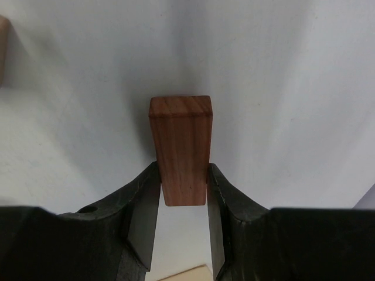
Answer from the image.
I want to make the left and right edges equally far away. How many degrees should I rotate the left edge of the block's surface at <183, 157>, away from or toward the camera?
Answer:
Turn it toward the camera by 4 deg.
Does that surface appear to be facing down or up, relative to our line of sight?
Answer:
Down.
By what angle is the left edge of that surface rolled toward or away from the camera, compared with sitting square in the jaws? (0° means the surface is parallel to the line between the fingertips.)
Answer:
0 deg.
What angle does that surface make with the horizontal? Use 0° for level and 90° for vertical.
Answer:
16 deg.
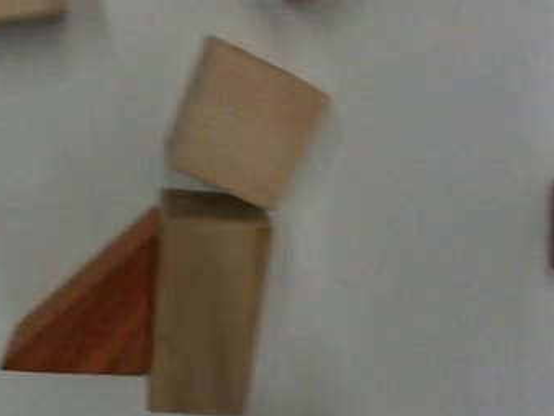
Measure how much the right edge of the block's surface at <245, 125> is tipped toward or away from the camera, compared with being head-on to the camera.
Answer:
Away from the camera by 8 deg.
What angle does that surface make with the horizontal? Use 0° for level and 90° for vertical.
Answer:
1 deg.
